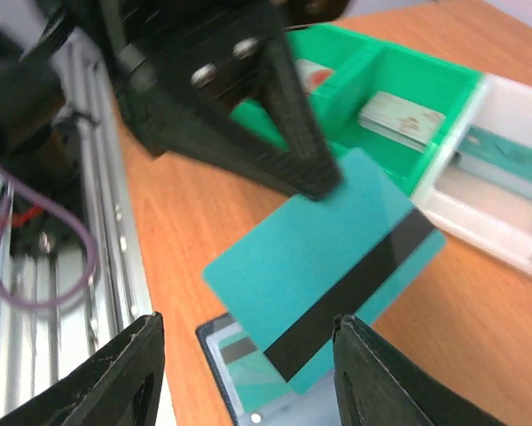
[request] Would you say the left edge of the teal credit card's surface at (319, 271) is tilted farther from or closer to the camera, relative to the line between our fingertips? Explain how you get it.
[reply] Normal (right, down, forward): x=0.19, y=-0.29, z=-0.94
Line between the fingertips: x=1.00, y=0.00, z=0.05
Result: closer to the camera
